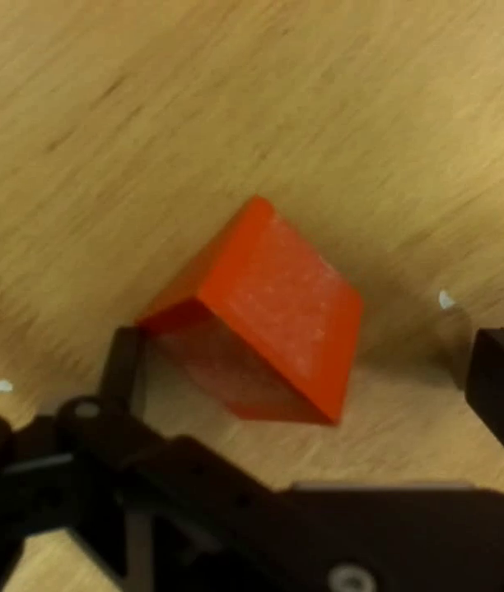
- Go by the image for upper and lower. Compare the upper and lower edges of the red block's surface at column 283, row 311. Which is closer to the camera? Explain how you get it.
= Normal (right, down, forward): (0.61, -0.44, -0.66)
Result: lower
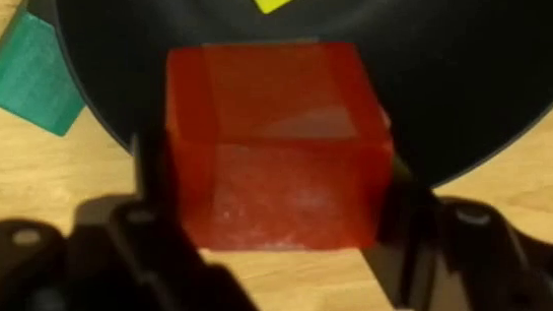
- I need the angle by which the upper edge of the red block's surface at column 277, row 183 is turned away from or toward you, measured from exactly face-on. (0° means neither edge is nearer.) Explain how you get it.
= Normal (right, down, forward): (0.20, 0.45, -0.87)
Result: toward by 29°
